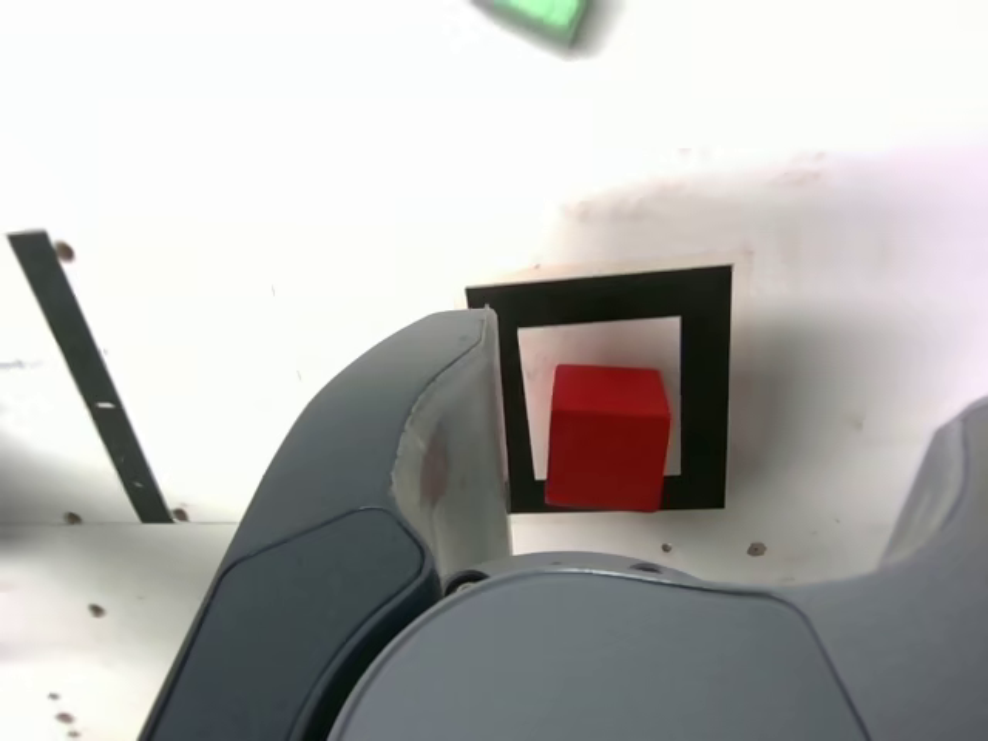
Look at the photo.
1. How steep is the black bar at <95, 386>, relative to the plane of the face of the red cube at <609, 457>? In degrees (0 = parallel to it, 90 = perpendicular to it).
2°
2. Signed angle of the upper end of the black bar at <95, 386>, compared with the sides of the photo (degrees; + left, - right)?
24
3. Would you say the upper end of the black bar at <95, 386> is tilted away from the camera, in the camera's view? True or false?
False
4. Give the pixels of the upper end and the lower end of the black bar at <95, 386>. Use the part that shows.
<25, 232> and <158, 527>
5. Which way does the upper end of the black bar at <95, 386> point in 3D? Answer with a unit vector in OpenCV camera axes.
x=-0.14, y=-0.91, z=-0.40
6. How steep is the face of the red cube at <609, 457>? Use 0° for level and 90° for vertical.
3°
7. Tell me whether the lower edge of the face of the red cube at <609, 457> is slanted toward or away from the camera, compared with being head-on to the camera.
Away from the camera
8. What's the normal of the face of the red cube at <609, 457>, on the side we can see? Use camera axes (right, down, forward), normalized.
x=-0.16, y=0.38, z=-0.91
